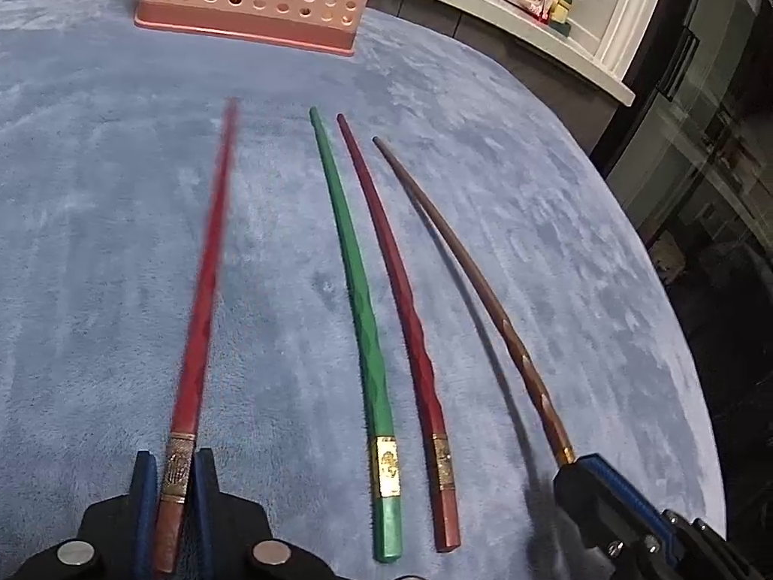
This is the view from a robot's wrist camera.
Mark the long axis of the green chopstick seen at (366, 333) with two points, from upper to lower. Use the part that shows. (311, 108) and (389, 563)
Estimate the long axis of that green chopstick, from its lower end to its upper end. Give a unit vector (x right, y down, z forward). (-0.19, -0.77, 0.61)
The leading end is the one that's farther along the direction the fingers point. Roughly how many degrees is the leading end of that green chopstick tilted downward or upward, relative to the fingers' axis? up by 42°
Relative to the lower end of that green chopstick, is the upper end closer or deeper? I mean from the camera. deeper
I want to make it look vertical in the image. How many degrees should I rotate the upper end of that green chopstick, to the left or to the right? turn it right by 10°
